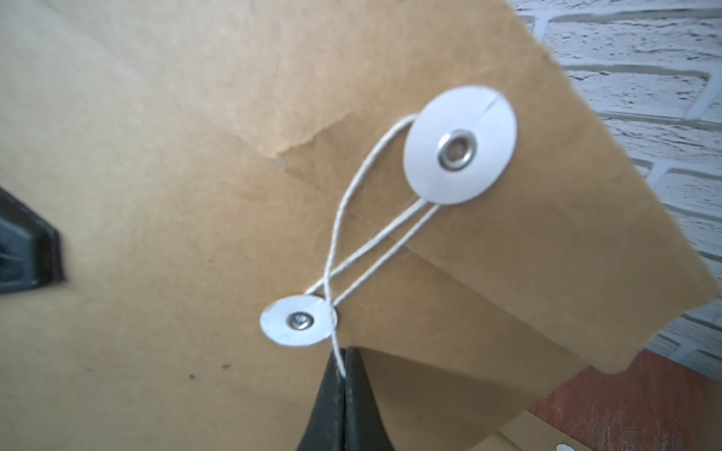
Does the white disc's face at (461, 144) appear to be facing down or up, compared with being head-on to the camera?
down
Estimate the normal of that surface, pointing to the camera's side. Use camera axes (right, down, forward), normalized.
[0.01, 0.42, -0.91]
